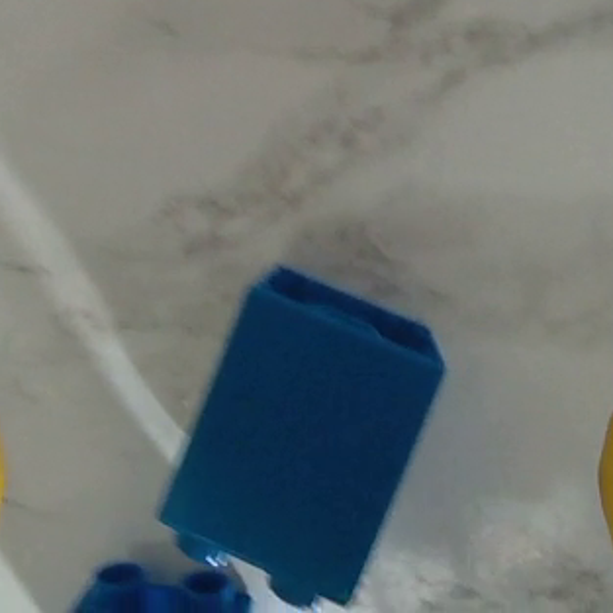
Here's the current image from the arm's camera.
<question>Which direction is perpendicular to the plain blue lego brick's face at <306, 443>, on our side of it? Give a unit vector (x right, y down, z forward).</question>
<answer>[-0.07, 0.14, -0.99]</answer>
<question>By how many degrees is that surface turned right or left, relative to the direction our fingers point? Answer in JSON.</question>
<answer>{"direction": "left", "degrees": 5}</answer>
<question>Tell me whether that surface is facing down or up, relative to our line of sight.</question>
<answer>down</answer>
